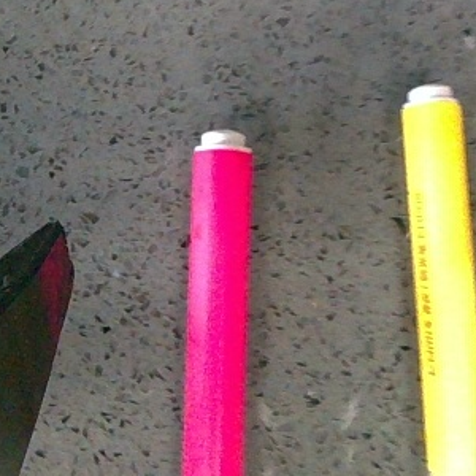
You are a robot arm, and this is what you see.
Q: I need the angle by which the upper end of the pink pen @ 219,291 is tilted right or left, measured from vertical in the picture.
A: 2° right.
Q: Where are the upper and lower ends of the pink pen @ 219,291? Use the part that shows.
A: 225,130 and 212,475
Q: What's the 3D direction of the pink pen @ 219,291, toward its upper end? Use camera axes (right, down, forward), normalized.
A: x=0.03, y=-1.00, z=-0.06
